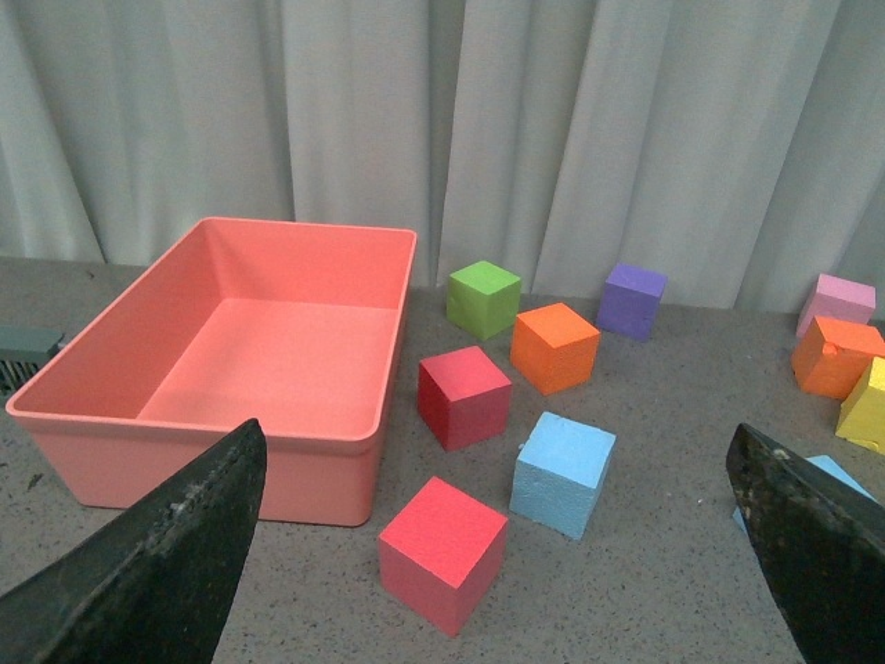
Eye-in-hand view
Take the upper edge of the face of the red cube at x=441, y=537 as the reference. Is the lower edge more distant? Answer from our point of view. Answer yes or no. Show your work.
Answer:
Normal (right, down, forward): [0.05, -0.82, -0.57]
Result: no
